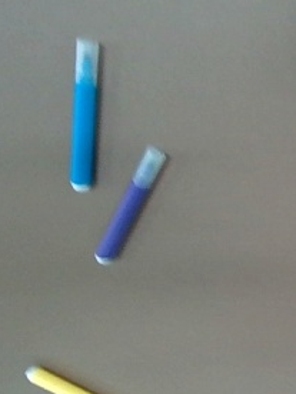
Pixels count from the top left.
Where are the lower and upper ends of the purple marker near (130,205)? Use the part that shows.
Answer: (102,264) and (158,149)
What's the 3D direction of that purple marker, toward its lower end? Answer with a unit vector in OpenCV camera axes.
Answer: (-0.36, 0.78, 0.50)
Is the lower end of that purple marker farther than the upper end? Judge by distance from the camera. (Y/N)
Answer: Y
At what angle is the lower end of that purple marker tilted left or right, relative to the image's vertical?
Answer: 26° left.
